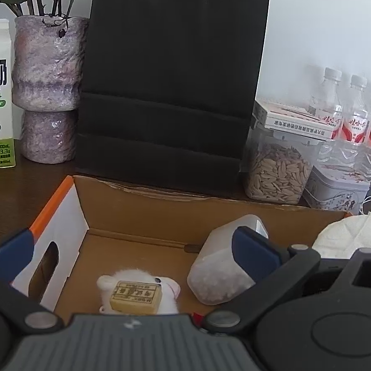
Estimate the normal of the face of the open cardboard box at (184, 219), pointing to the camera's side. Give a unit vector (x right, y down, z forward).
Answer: x=0.02, y=0.46, z=-0.89
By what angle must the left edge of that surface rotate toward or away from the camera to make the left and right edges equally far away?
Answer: turn it away from the camera by 1°
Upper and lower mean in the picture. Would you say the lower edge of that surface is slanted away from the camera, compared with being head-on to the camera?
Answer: yes
